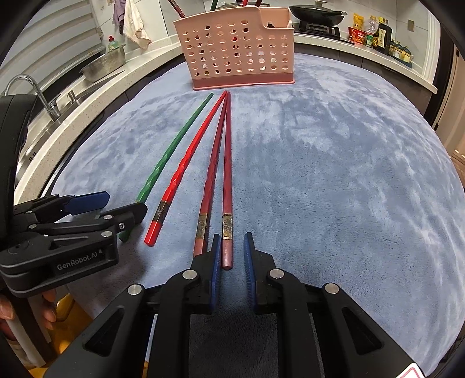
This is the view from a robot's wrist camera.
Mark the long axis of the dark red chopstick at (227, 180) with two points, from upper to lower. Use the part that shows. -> (228, 92) and (227, 269)
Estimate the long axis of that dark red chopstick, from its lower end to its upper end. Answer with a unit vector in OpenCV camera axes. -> x=-0.01, y=-0.80, z=0.60
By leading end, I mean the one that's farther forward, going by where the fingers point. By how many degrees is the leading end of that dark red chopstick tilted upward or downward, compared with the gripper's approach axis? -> 41 deg upward
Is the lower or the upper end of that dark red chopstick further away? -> the upper end
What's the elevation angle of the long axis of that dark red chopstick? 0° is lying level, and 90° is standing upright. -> 1 deg
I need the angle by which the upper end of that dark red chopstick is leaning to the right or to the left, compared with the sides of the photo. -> 0 deg
